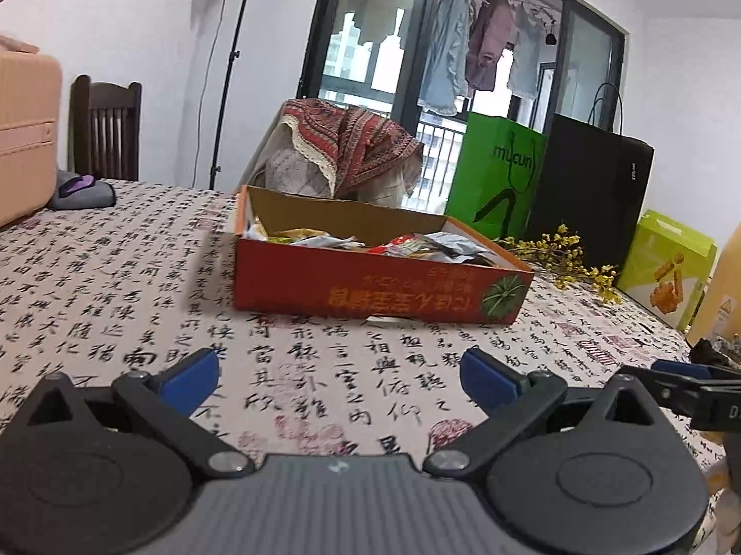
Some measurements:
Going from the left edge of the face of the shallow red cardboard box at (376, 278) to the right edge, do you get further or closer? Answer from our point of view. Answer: Further.
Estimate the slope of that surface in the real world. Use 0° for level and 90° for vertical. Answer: 88°.
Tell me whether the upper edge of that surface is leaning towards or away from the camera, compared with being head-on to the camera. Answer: Towards.
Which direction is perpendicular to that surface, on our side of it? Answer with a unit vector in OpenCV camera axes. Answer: (0.27, 0.47, -0.84)
